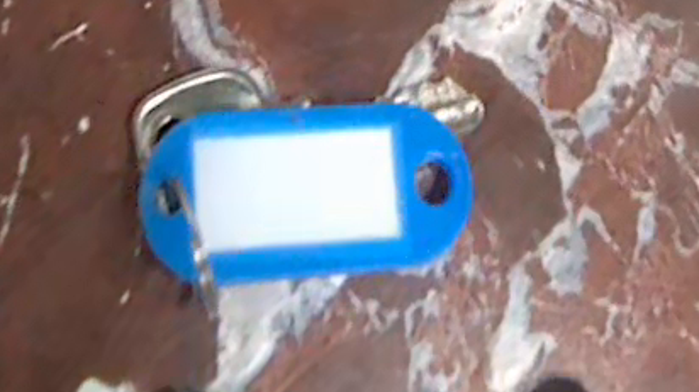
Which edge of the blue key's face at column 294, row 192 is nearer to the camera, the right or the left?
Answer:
Left
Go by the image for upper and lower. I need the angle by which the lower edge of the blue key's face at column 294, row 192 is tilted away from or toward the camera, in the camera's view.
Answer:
Toward by 5°
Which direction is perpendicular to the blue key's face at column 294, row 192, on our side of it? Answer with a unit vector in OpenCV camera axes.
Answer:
x=0.26, y=-0.08, z=-0.96
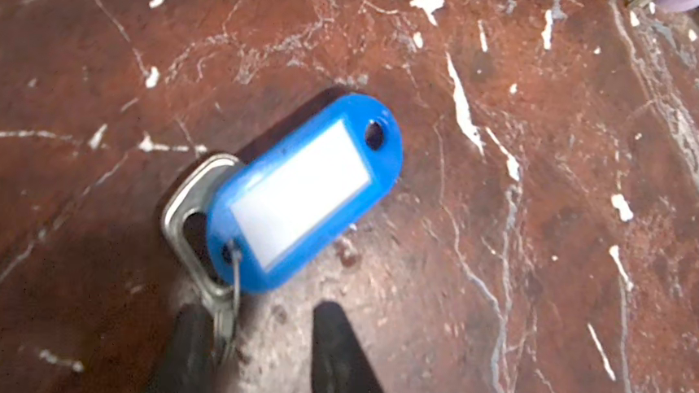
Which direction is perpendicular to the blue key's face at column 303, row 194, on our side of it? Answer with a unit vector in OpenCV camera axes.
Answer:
x=0.50, y=0.08, z=-0.86
